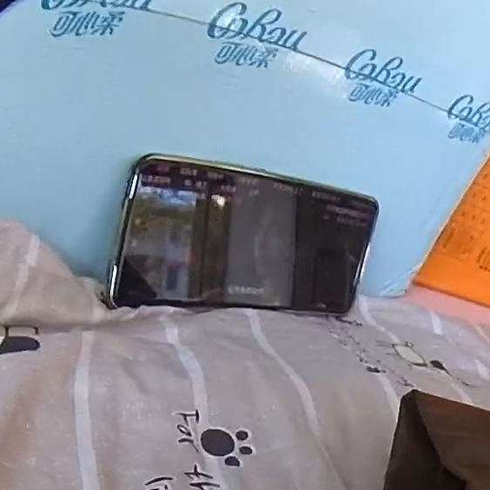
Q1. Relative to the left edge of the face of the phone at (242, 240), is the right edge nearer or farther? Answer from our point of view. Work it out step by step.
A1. Normal (right, down, forward): [0.51, 0.01, -0.86]
Result: farther

